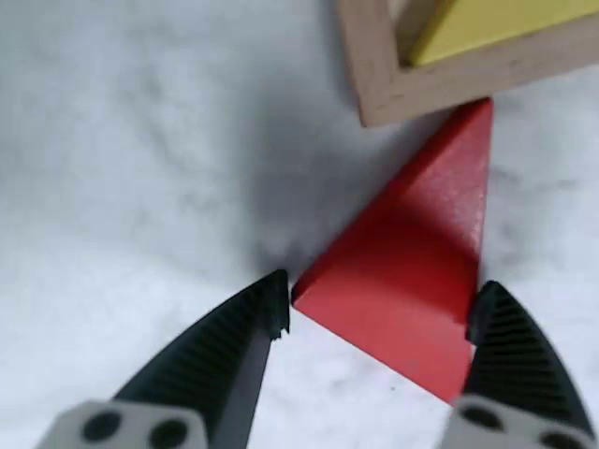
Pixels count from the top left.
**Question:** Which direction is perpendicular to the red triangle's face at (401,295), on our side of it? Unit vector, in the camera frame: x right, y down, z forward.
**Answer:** x=0.00, y=0.52, z=-0.86

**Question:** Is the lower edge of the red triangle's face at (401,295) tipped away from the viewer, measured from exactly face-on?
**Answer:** yes

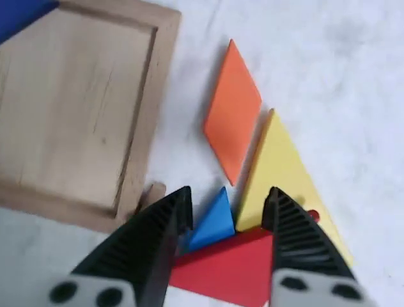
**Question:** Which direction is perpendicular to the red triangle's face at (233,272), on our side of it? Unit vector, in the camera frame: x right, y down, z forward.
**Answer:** x=0.05, y=0.35, z=-0.93

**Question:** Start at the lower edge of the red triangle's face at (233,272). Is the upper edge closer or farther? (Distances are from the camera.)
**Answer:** closer

